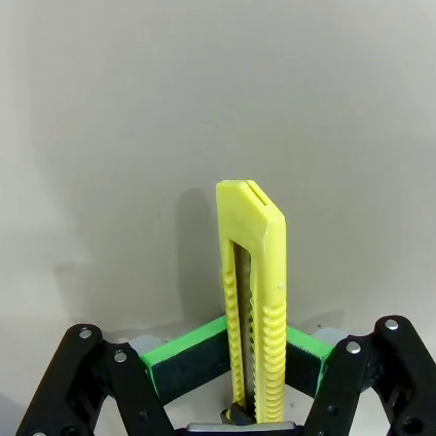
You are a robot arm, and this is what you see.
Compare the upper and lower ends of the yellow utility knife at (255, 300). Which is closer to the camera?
Upper
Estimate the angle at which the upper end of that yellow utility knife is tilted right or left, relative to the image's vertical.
2° left
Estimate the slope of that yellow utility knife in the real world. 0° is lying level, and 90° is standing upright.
2°
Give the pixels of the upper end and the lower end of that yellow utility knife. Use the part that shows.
(250, 178) and (258, 422)
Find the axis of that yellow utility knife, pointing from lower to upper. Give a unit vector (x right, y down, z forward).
[-0.07, -0.89, -0.45]
